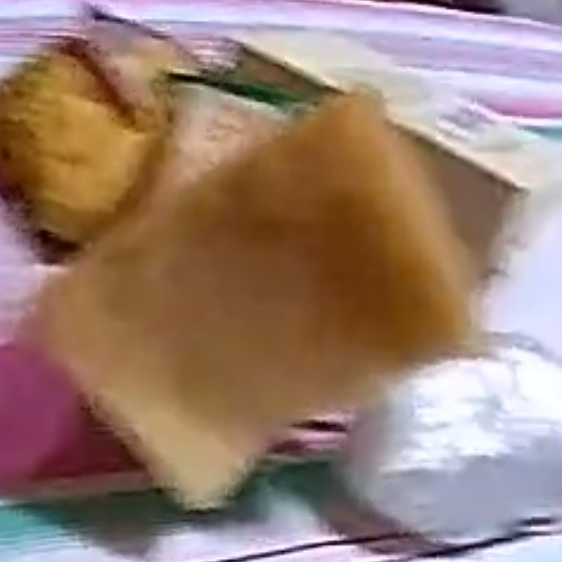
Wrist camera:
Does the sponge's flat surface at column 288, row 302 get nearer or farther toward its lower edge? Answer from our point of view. Farther
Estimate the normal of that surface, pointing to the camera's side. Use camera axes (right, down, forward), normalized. x=0.13, y=0.31, z=-0.94
